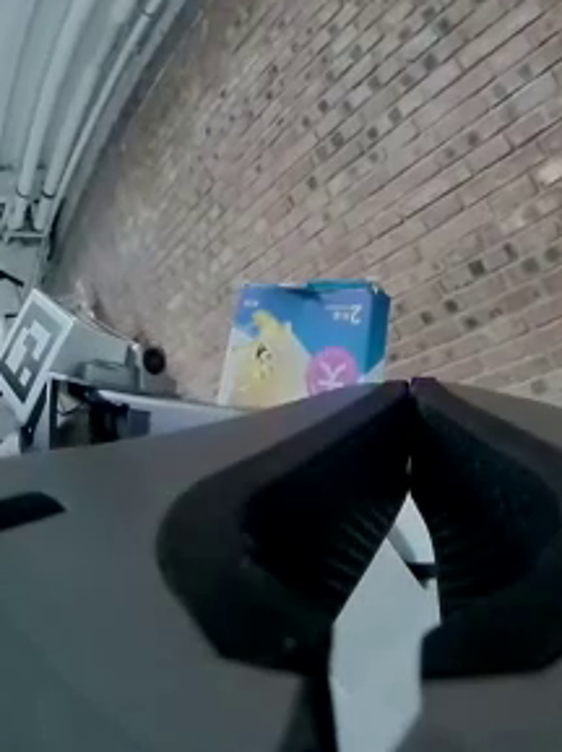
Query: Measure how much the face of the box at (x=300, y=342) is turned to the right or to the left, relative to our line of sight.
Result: Left by 34 deg.
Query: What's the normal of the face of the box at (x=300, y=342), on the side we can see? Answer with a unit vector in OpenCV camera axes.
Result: [-0.60, -0.01, -0.80]
